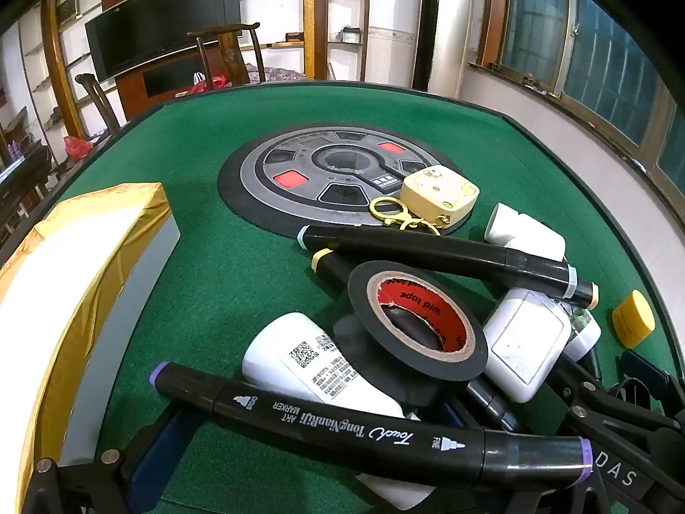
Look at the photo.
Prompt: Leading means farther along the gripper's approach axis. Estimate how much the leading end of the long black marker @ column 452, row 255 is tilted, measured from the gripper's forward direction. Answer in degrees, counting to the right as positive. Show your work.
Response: Ends: left column 298, row 233; right column 599, row 294
Axis, right to left (right, down, forward): [-0.88, -0.13, 0.46]
Fingers: [-0.10, -0.06, 0.99]
Result: -56

